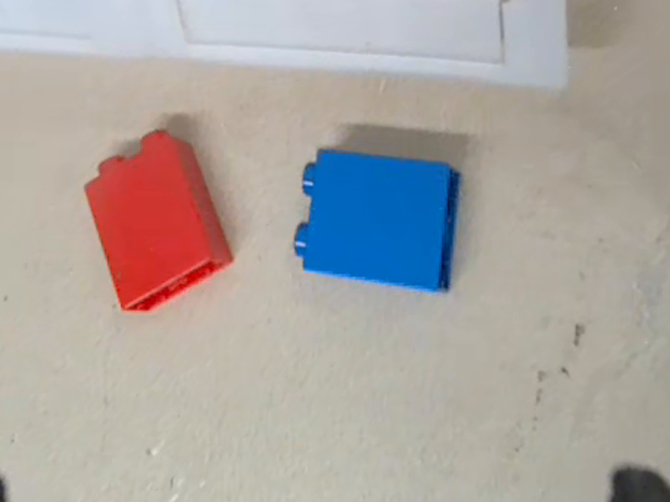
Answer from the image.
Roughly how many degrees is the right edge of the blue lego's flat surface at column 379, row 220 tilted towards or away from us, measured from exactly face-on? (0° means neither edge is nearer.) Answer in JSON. {"direction": "towards", "degrees": 16}
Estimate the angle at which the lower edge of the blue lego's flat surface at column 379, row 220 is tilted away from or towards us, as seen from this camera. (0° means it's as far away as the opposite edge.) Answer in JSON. {"direction": "towards", "degrees": 6}
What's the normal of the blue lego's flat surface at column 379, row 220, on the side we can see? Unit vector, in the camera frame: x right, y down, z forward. (-0.31, -0.07, -0.95)
